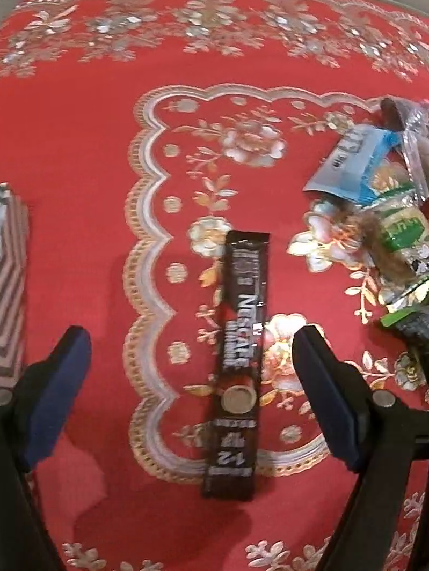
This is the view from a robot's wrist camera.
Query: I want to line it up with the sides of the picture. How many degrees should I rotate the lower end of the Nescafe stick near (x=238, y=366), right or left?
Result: Turn it 5 degrees right
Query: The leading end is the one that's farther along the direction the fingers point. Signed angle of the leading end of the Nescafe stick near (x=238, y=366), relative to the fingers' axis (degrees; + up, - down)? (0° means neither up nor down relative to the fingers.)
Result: 51
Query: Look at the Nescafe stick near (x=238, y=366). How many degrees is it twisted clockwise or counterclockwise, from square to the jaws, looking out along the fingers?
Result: 7 degrees clockwise
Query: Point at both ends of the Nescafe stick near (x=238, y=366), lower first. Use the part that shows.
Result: (x=224, y=499) and (x=246, y=230)
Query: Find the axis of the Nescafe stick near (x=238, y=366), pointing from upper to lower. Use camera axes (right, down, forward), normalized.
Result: (-0.08, 0.95, -0.29)
